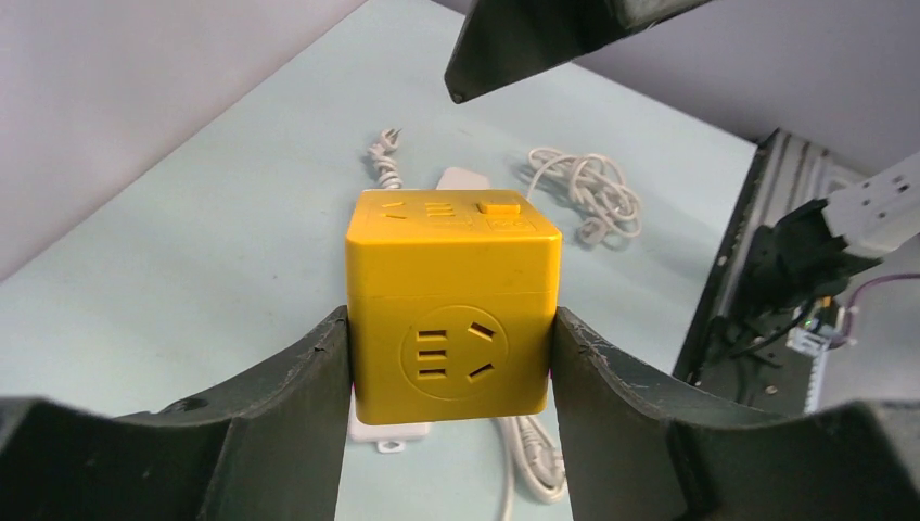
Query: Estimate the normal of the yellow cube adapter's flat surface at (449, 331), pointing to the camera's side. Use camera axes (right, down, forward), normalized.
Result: [0.12, 0.33, -0.94]
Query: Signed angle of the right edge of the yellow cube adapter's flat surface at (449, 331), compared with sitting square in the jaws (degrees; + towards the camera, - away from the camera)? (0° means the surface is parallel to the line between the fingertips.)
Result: -7
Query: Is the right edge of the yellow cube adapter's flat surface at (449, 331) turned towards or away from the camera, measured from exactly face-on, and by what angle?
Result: 7° away from the camera
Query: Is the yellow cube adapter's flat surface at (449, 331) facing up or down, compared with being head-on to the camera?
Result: down
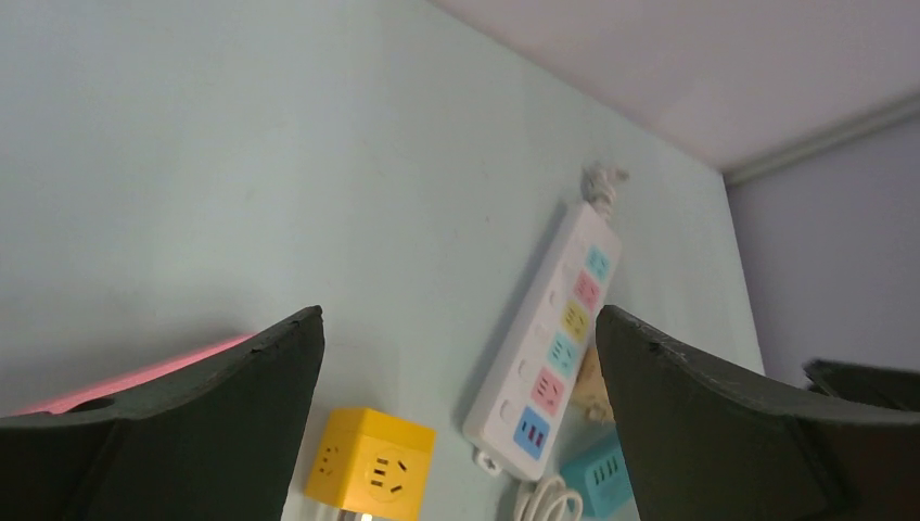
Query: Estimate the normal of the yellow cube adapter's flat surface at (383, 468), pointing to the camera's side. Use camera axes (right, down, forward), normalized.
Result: [0.59, -0.26, -0.76]
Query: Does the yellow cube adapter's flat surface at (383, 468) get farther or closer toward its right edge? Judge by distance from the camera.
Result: farther
